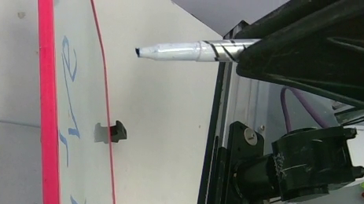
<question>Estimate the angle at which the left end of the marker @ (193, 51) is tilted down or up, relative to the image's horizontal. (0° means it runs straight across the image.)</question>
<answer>down by 2 degrees</answer>
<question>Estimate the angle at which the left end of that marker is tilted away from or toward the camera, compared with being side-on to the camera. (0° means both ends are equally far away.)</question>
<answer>toward the camera by 15 degrees</answer>
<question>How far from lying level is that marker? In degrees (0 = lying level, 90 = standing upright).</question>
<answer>29 degrees</answer>
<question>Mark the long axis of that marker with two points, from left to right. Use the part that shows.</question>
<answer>(135, 53) and (257, 50)</answer>
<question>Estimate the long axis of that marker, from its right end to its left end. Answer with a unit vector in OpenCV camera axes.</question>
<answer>(-0.97, -0.02, -0.23)</answer>
